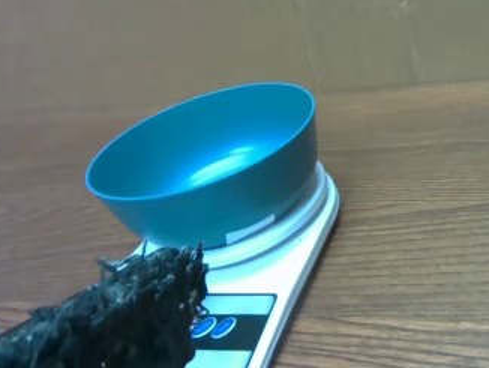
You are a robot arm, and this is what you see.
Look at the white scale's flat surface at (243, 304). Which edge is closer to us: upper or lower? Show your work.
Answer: Normal (right, down, forward): [-0.35, -0.75, -0.55]
Result: the lower edge
